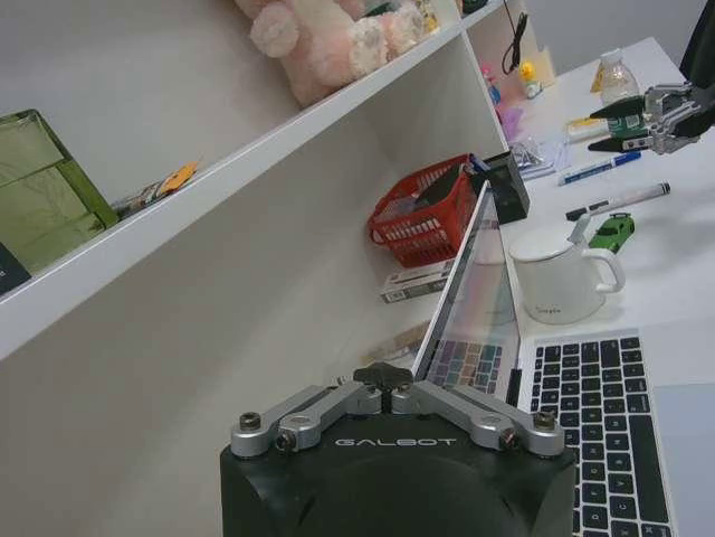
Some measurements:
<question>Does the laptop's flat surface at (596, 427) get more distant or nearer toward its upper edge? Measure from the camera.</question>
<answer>more distant</answer>
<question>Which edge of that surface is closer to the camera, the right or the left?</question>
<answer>right</answer>
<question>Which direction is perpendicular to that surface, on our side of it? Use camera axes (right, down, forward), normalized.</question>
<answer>[-0.45, -0.82, -0.36]</answer>
